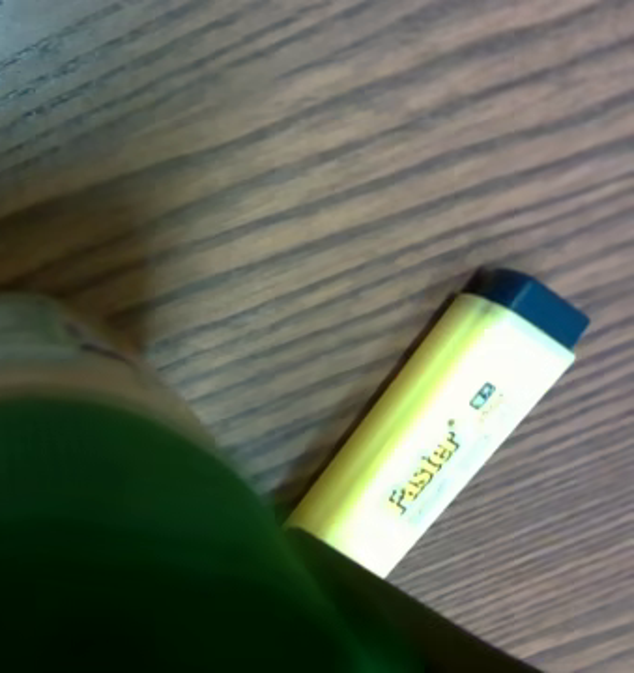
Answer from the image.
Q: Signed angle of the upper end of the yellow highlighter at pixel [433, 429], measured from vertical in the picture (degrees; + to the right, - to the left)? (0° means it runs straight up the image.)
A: 38
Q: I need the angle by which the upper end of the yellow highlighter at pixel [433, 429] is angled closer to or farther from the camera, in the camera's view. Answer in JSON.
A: {"direction": "none", "degrees": 0}
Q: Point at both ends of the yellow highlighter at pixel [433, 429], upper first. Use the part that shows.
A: [547, 284] and [331, 559]
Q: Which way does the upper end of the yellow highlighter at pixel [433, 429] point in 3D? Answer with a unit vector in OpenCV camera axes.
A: [0.54, -0.84, 0.03]
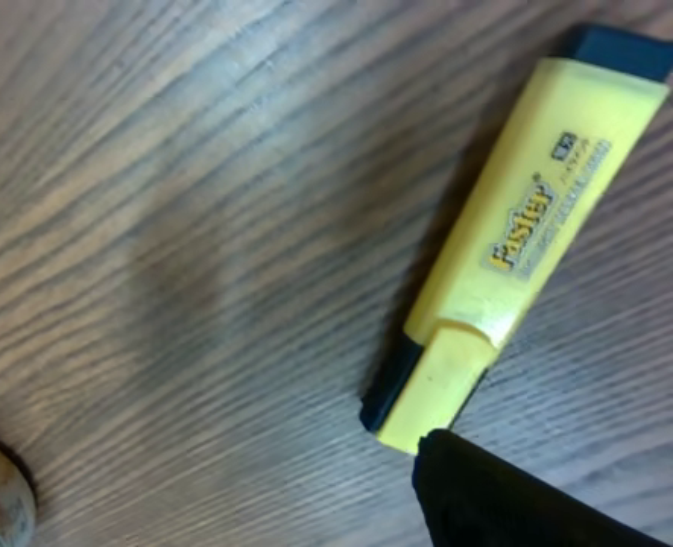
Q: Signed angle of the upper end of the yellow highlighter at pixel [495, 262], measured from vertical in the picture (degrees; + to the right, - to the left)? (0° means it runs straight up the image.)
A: 30
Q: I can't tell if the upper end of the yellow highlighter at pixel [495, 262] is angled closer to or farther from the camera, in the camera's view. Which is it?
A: closer
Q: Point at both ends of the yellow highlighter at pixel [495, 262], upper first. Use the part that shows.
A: [630, 30] and [390, 447]
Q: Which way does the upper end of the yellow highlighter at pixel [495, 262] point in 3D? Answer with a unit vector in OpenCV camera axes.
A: [0.37, -0.88, -0.29]
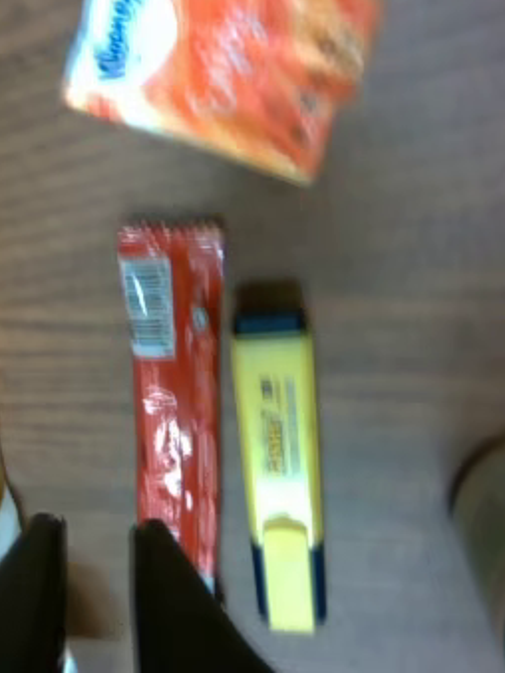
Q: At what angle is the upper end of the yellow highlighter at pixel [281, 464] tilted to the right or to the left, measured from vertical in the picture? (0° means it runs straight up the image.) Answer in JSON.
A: {"direction": "left", "degrees": 5}
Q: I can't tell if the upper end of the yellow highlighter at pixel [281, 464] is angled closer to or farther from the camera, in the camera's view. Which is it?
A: closer
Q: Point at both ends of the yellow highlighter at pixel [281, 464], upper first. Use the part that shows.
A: [268, 312] and [295, 632]
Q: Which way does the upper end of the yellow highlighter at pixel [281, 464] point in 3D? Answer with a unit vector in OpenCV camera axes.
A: [-0.08, -0.96, -0.28]
